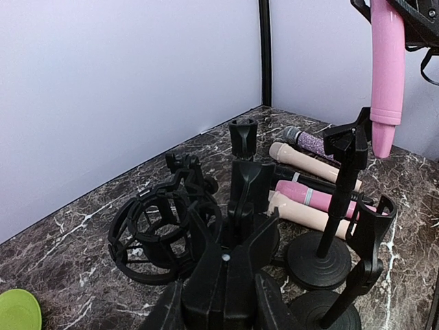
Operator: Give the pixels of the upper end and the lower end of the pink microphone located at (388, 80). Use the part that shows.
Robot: (385, 0) and (380, 158)
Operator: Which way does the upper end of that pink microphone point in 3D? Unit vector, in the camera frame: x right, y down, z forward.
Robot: [-0.07, -0.92, -0.38]
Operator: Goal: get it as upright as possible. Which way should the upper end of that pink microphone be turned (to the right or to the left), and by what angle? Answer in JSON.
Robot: {"turn": "right", "degrees": 7}
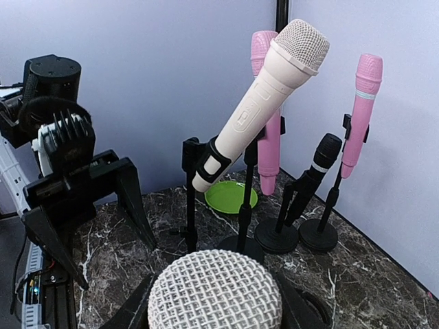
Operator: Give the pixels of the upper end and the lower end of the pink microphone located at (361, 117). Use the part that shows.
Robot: (373, 55) and (343, 178)
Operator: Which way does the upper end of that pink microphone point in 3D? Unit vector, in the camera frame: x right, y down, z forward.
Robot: [-0.05, -0.80, -0.60]
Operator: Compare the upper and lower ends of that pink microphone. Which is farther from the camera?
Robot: lower
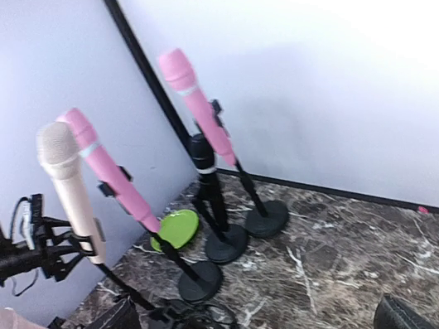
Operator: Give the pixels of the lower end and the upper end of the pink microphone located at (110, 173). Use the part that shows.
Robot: (157, 232) and (68, 110)
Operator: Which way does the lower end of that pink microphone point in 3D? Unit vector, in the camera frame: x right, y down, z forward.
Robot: [0.49, 0.79, 0.36]
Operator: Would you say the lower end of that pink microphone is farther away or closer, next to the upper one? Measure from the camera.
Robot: farther away
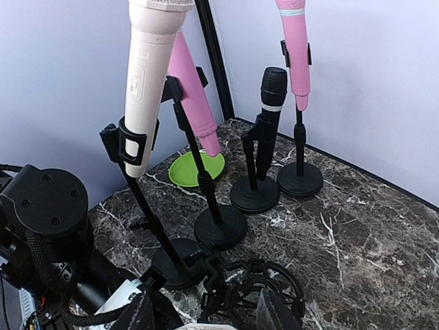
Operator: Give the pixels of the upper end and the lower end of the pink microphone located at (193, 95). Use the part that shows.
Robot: (170, 35) and (214, 156)
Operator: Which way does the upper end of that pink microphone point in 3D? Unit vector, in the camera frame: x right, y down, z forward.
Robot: [-0.29, -0.83, -0.47]
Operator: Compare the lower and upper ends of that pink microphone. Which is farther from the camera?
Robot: lower
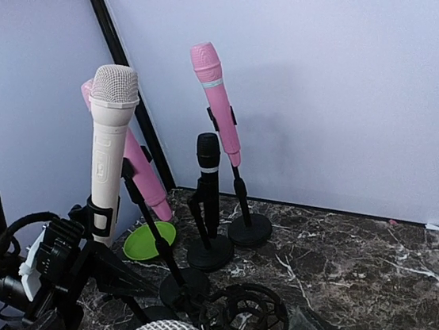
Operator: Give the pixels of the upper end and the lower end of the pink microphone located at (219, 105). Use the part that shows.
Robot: (199, 44) and (237, 166)
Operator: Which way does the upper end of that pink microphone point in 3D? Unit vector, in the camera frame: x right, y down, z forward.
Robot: [-0.25, -0.79, -0.56]
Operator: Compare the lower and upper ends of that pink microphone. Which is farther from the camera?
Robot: lower
